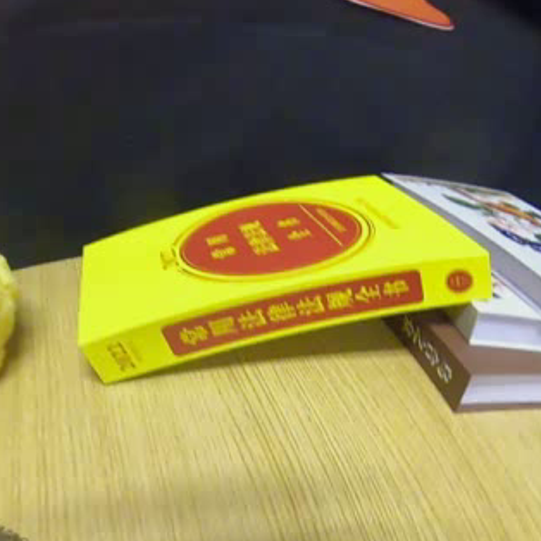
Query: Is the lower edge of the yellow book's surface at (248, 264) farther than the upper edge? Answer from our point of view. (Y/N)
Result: N
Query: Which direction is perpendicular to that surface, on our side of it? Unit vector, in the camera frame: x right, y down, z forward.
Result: (-0.24, -0.83, -0.49)
